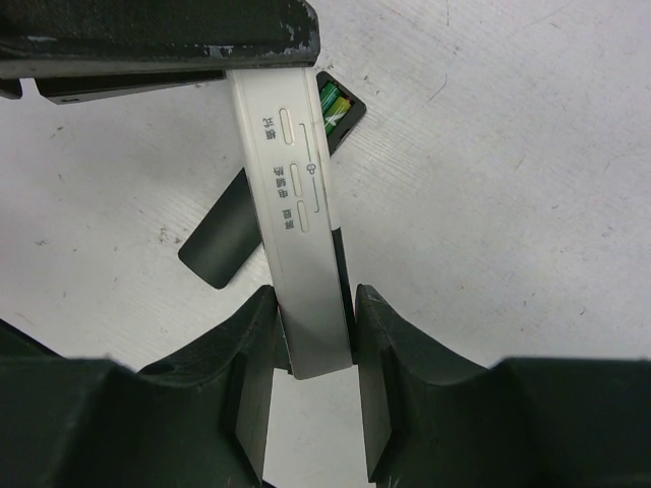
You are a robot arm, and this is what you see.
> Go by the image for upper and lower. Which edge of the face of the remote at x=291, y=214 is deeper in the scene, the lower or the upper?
Lower
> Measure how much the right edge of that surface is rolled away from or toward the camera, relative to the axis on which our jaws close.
Away by 13°
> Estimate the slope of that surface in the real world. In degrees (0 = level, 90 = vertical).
19°
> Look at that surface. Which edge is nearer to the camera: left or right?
Left
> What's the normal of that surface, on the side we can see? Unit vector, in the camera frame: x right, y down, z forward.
(0.23, 0.28, -0.93)
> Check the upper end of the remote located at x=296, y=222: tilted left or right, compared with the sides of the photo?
Left
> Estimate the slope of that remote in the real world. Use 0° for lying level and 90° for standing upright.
12°
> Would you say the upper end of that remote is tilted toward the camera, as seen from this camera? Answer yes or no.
Yes
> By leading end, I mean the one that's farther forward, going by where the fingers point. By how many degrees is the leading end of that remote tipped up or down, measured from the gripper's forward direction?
Up by 59°
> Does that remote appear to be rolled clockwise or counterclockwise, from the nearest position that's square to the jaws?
Counterclockwise
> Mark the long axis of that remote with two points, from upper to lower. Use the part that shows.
x=261, y=65 and x=330, y=373
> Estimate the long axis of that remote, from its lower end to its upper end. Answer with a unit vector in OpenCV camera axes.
(-0.19, -0.93, -0.32)
